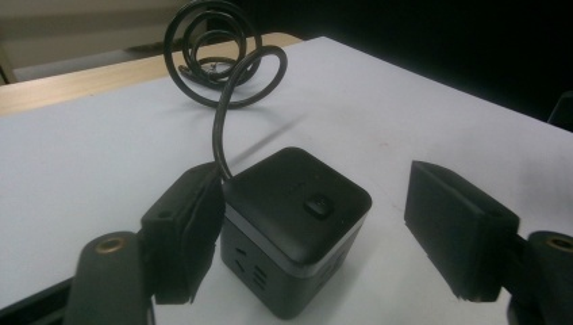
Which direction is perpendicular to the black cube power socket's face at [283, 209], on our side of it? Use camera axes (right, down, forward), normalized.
(0.14, -0.74, -0.66)

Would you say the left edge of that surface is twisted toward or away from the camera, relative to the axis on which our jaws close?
Toward.

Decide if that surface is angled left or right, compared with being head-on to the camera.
Right.

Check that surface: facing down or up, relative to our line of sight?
Up.

